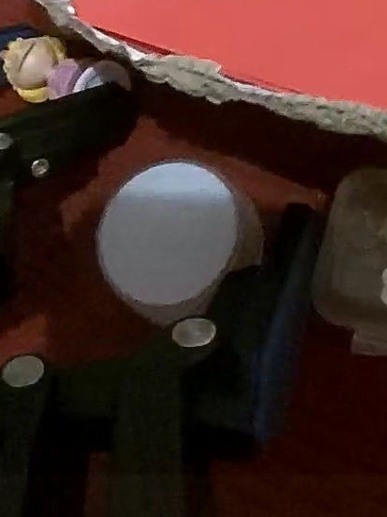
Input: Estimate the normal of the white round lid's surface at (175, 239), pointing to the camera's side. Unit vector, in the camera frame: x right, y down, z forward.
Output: x=-0.39, y=-0.33, z=-0.86
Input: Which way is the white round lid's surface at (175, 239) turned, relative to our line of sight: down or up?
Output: Up
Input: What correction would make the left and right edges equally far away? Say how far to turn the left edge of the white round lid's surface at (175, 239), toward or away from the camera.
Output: Turn it toward the camera by 26 degrees
